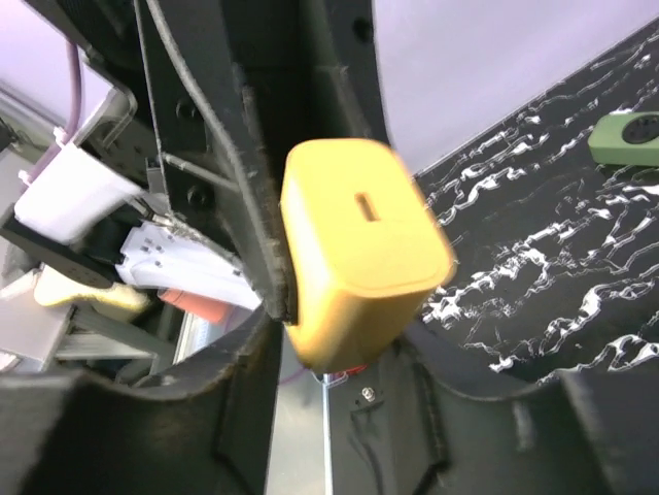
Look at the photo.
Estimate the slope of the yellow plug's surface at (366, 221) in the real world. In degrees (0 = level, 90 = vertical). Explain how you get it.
Normal (right, down, forward): (0.04, -0.52, -0.85)
Up: (-0.66, -0.50, -0.56)
Result: 45°

